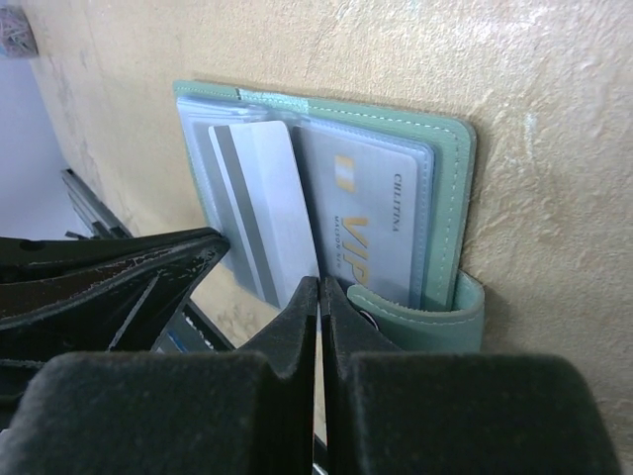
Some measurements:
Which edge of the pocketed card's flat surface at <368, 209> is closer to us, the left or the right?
the right edge

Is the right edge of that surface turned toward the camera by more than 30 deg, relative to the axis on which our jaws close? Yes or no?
yes

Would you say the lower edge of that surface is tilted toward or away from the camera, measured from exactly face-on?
away from the camera

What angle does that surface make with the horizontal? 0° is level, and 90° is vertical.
2 deg

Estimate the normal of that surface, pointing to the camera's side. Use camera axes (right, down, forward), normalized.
[-0.77, 0.36, -0.54]

